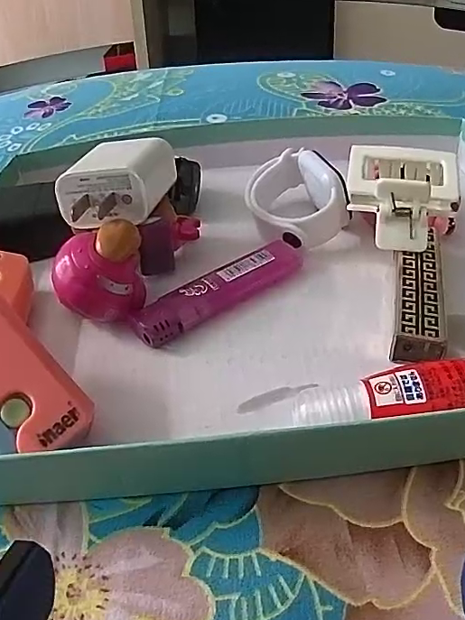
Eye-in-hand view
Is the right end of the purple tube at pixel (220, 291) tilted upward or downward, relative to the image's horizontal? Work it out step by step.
Ends: right (304, 246); left (136, 337)
Result: upward

